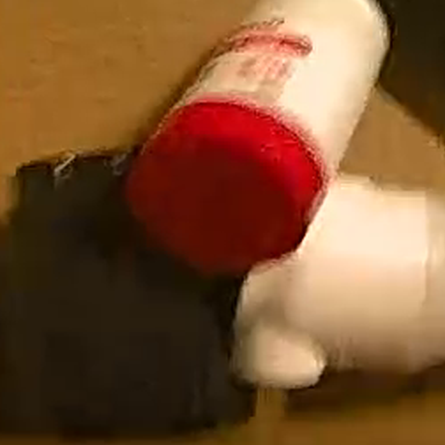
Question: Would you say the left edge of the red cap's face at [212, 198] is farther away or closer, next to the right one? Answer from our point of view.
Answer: Farther away

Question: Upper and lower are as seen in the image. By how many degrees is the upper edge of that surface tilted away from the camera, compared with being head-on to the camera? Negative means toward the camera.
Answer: -35

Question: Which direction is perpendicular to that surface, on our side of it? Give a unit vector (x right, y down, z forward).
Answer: (-0.30, 0.57, -0.77)

